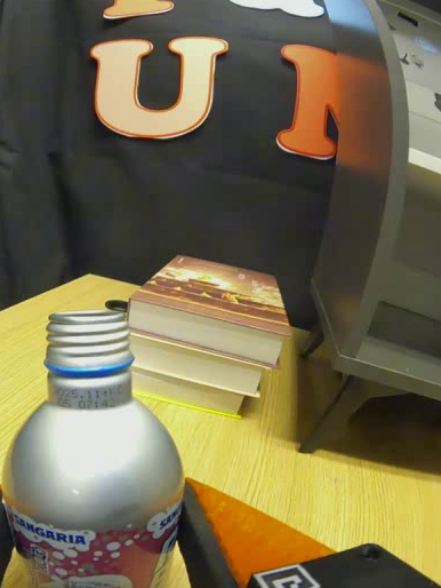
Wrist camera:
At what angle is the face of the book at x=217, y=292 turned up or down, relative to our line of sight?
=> Up by 70°.
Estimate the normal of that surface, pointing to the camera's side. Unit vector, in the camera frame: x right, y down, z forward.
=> [0.21, -0.92, -0.34]
